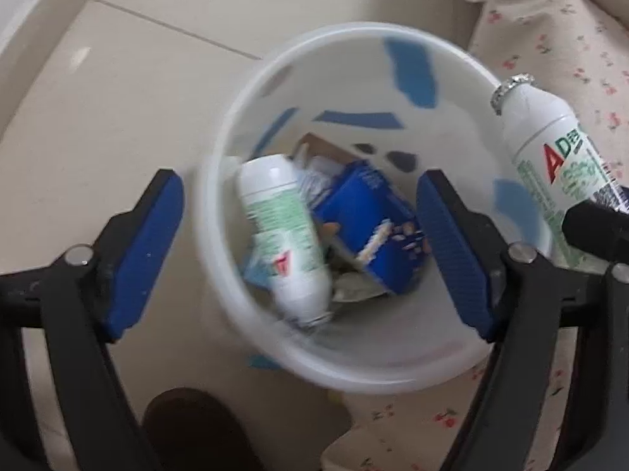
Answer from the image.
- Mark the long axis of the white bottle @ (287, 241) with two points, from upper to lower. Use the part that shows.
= (258, 157) and (318, 323)
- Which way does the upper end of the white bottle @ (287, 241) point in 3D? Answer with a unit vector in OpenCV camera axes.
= x=-0.33, y=-0.94, z=-0.07
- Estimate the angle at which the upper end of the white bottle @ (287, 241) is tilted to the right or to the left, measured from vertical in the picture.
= 20° to the left
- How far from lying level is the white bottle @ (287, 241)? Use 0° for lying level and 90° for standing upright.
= 4°
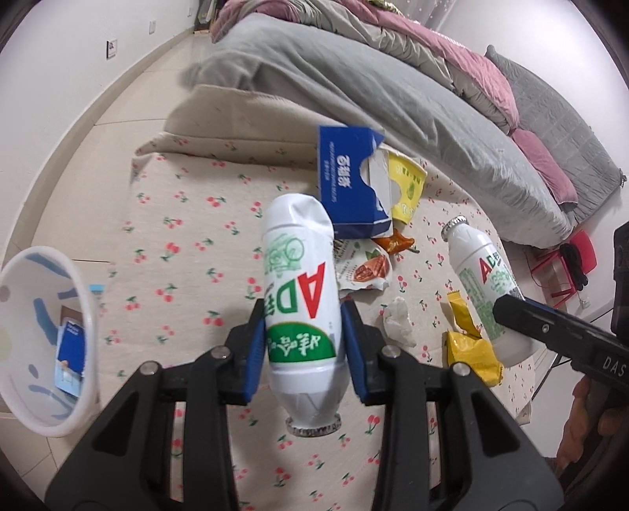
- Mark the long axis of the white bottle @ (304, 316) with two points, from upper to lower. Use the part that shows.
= (294, 193) and (314, 436)
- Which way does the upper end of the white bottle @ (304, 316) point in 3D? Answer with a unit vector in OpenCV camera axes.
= x=-0.09, y=-0.95, z=0.30
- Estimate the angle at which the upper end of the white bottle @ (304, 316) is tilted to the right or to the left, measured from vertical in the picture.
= 5° to the left
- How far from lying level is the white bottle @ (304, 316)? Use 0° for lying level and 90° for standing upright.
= 8°
